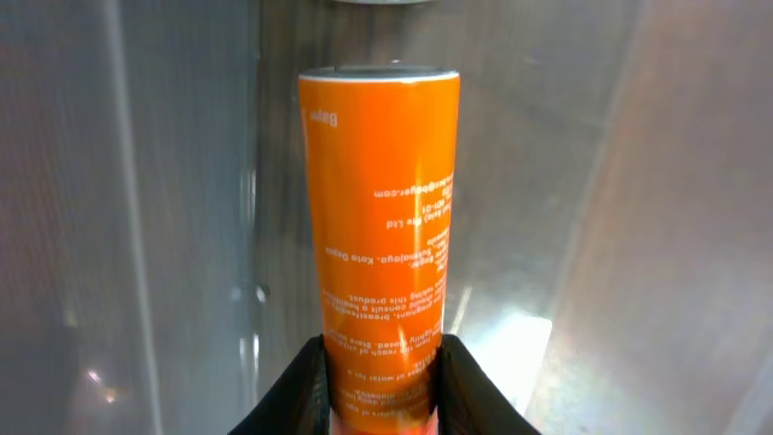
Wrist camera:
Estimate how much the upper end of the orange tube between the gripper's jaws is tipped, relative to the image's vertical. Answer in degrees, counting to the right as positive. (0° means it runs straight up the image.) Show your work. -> Ends: upper (373, 66); lower (387, 433)
Result: -2
